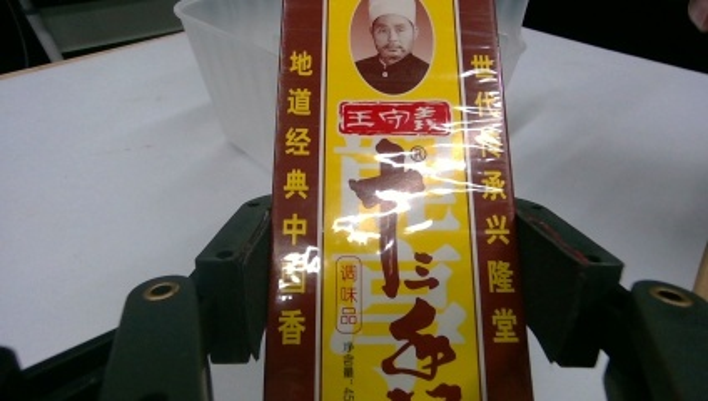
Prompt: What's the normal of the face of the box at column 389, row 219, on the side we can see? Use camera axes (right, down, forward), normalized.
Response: [0.00, -0.21, -0.98]

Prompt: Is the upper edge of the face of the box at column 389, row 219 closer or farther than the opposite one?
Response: Farther.

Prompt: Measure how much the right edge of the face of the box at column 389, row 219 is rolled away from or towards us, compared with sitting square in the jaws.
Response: 0 degrees.

